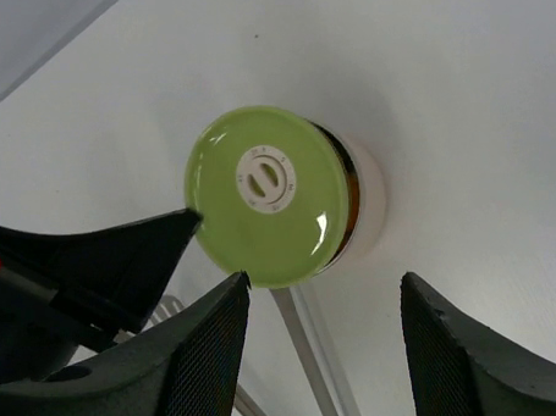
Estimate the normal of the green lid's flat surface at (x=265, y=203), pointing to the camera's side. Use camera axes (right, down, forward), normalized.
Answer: x=-0.41, y=0.16, z=-0.90
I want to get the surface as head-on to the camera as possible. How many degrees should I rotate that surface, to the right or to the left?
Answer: turn it right by 26°
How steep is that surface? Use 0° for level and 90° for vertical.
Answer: 12°
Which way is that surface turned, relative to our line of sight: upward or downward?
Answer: down
